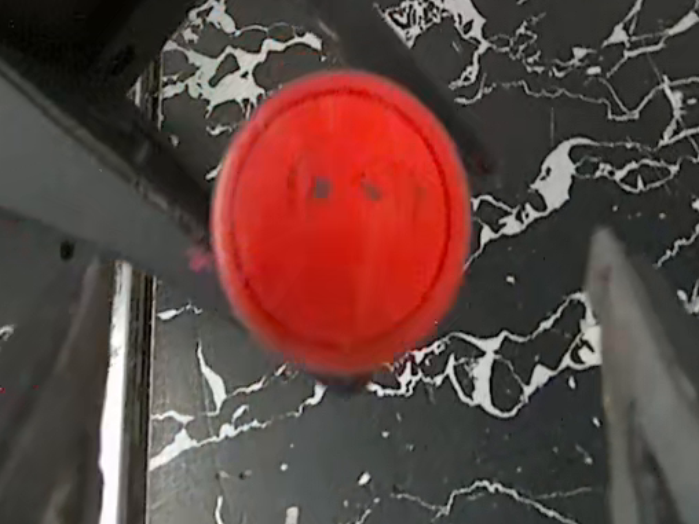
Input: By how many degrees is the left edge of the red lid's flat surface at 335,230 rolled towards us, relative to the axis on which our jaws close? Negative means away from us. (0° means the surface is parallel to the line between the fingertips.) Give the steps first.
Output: Normal (right, down, forward): x=-0.08, y=0.09, z=-0.99
Line between the fingertips: x=1.00, y=0.01, z=-0.01
Result: -4
